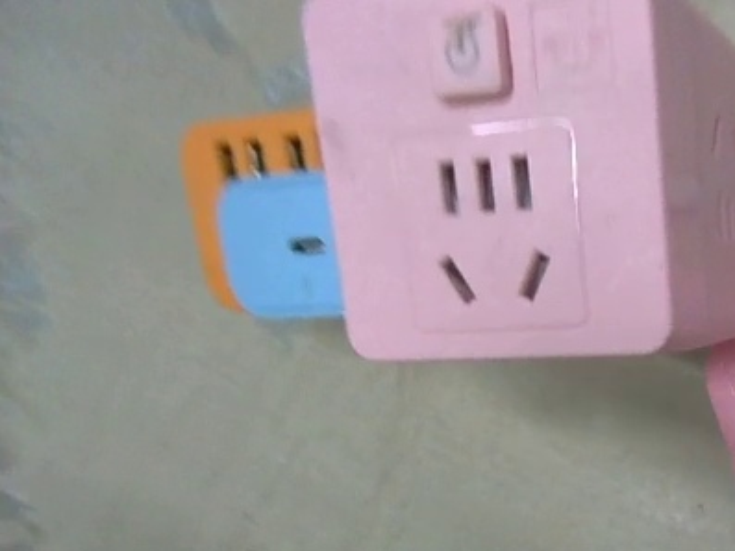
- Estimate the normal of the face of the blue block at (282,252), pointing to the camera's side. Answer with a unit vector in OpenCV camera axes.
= (-0.68, 0.01, -0.73)
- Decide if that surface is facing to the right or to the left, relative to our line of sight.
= to the left
